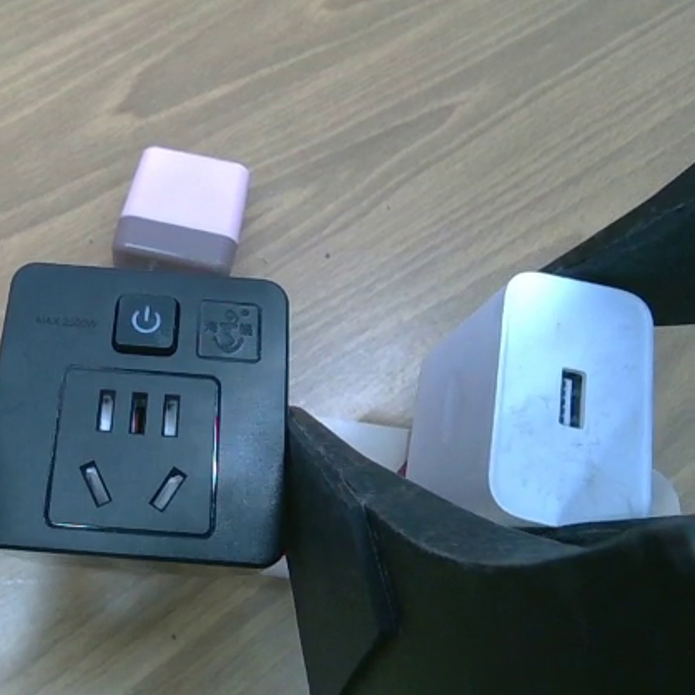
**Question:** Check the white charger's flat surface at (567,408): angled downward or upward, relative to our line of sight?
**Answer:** up

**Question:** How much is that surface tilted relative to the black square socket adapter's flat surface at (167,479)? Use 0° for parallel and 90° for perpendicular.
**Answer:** 1 deg

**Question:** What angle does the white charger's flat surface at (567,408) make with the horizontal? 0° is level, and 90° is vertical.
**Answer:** 1 deg

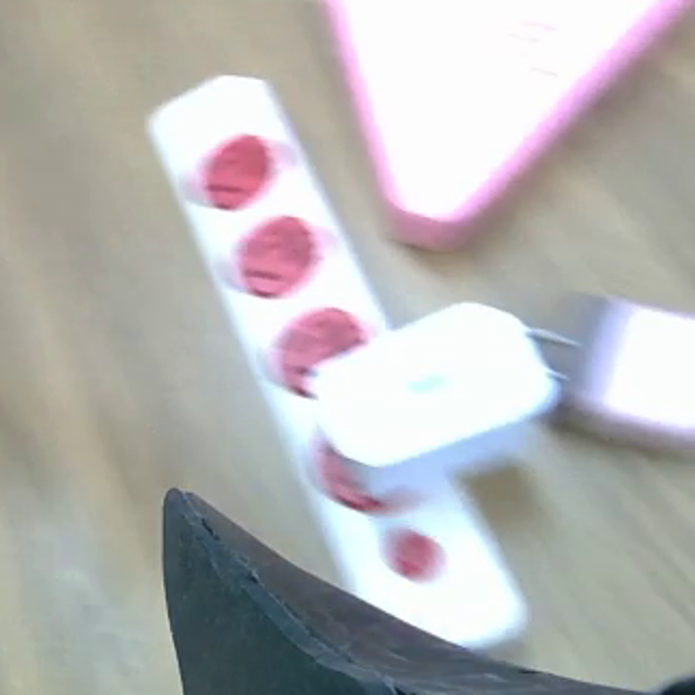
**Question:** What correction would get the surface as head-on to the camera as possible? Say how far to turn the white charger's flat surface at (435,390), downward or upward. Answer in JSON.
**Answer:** {"turn": "down", "degrees": 20}

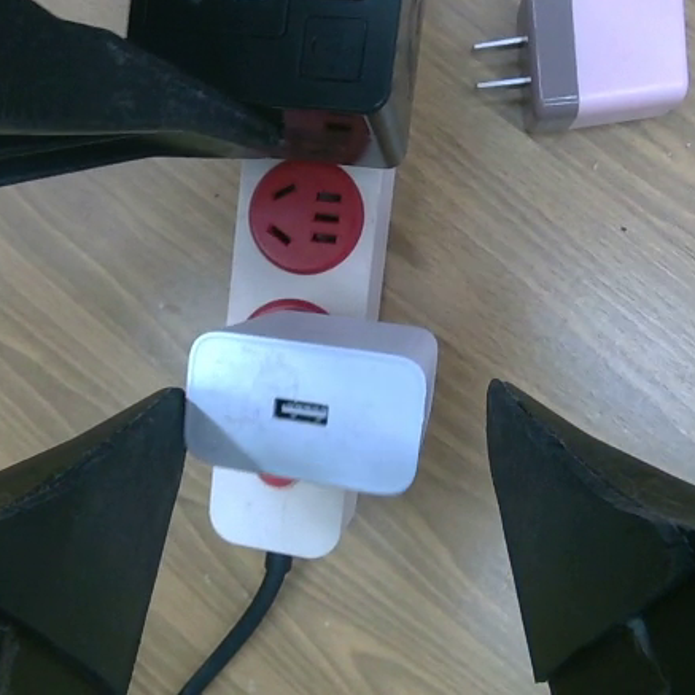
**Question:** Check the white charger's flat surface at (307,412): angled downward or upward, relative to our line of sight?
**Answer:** down

